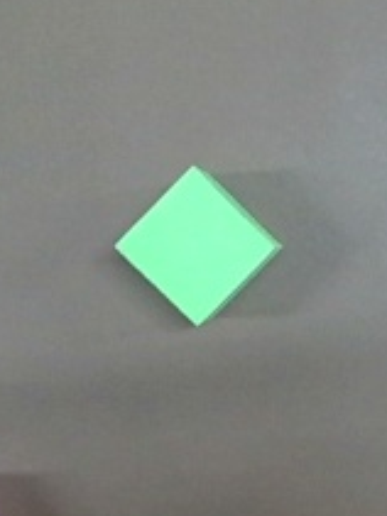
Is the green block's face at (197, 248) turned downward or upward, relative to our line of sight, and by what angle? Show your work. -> Normal (right, down, forward): [-0.18, -0.01, -0.98]
Result: 1° up
